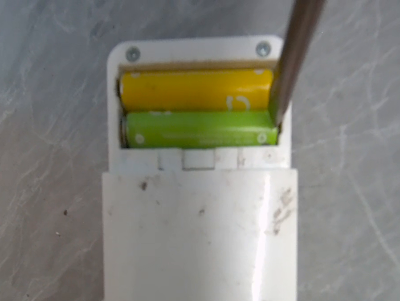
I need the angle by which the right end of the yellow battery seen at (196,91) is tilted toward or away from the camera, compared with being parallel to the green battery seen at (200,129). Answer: toward by 1 deg
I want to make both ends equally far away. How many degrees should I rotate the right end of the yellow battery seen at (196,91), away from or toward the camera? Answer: turn it away from the camera by 6 deg
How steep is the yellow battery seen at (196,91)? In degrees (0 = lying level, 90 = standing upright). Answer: 19 deg
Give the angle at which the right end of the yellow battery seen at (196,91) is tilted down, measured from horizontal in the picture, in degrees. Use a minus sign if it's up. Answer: -1
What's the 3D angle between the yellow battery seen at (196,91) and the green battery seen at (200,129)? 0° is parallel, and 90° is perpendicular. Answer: 1 deg
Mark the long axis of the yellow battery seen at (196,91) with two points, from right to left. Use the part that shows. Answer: (271,89) and (119,93)
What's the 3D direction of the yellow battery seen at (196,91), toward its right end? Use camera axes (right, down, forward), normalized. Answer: (1.00, -0.01, -0.10)
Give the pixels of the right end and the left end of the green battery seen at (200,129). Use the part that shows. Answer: (277,130) and (123,129)
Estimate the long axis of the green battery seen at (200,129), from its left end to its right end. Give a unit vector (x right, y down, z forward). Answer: (1.00, 0.00, -0.08)
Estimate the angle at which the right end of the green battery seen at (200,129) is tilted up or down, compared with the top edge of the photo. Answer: 0 deg
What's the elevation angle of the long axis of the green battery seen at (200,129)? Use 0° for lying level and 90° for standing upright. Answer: 20 deg
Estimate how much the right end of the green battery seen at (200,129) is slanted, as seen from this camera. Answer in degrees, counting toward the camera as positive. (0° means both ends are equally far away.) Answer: 4
